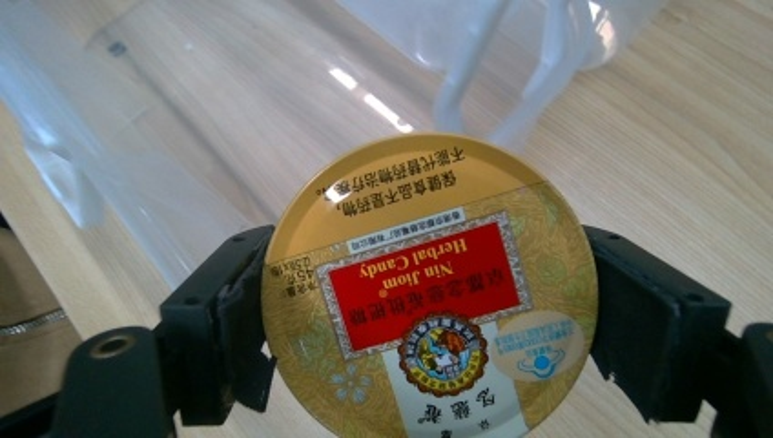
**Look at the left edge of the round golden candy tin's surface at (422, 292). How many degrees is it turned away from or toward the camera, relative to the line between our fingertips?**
1 degree away from the camera.

